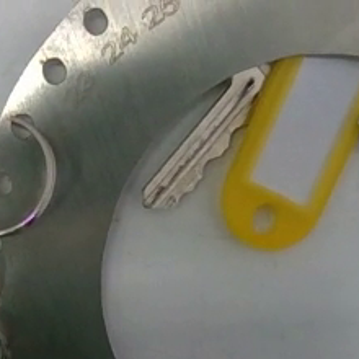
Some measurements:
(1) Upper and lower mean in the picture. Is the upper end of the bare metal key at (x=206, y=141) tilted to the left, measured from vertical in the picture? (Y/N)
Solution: N
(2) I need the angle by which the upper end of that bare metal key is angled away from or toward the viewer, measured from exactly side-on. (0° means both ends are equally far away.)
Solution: 11 deg away
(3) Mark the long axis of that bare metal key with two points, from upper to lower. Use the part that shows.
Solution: (x=266, y=65) and (x=151, y=210)
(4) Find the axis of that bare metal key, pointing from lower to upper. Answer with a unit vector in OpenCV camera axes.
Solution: x=0.62, y=-0.77, z=0.13
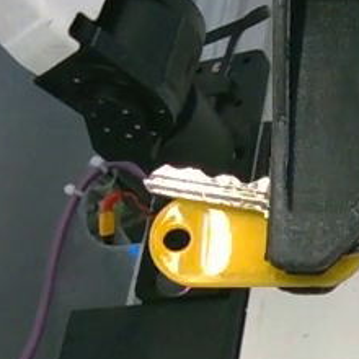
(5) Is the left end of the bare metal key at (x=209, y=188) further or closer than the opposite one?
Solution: further
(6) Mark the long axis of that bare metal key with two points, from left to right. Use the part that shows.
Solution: (x=146, y=177) and (x=269, y=199)
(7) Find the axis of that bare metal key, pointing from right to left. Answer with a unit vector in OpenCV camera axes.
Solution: x=-0.97, y=-0.16, z=0.21
